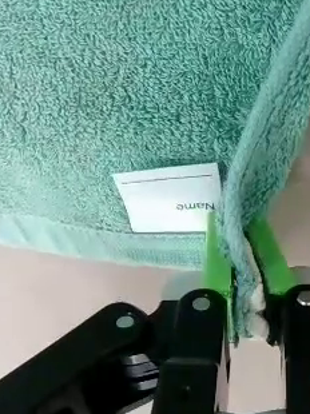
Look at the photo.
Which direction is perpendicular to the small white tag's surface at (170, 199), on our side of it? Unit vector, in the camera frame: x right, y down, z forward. [-0.33, 0.55, -0.77]
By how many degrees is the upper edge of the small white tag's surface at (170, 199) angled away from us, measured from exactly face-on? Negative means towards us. -34
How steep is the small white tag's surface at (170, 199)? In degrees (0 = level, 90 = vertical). 3°
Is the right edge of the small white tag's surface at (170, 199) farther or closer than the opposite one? closer
